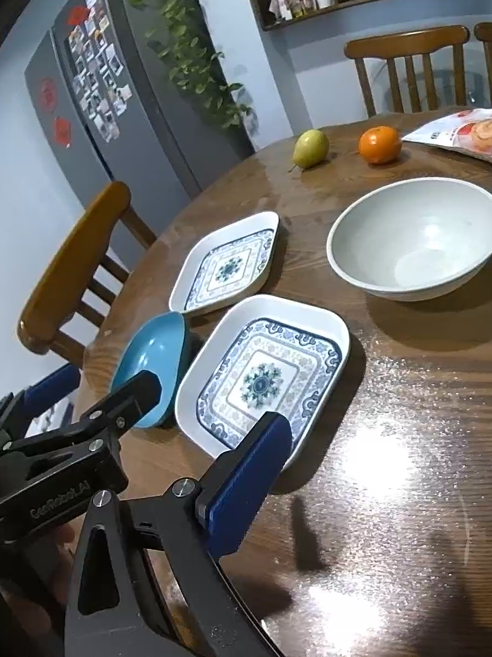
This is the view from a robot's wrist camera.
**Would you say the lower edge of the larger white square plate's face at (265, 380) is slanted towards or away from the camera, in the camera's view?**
Towards

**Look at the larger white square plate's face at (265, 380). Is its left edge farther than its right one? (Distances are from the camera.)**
Yes

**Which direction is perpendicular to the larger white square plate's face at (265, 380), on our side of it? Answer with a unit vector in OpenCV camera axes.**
[-0.54, -0.57, -0.62]

